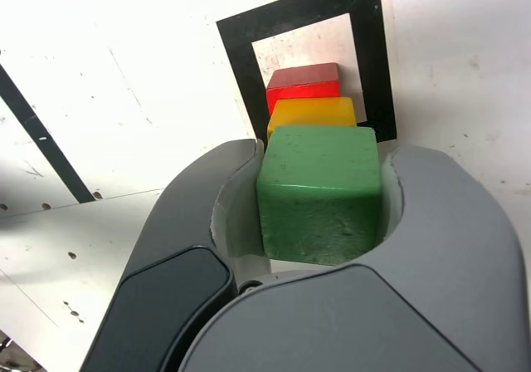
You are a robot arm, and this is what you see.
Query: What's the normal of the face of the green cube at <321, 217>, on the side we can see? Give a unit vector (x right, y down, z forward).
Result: x=-0.18, y=0.59, z=-0.79
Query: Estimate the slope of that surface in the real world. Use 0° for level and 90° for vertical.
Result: 3°
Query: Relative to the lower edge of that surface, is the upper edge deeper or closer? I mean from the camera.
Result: Closer
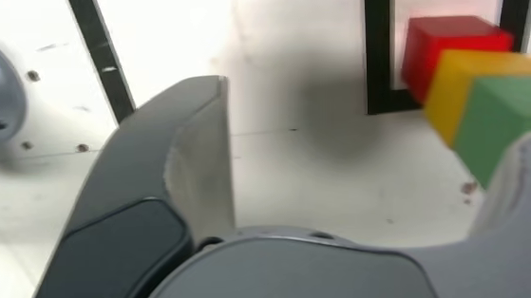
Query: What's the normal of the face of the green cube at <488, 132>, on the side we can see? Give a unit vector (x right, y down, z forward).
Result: x=-1.00, y=0.03, z=-0.05
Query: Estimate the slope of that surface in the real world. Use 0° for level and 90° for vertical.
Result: 85°
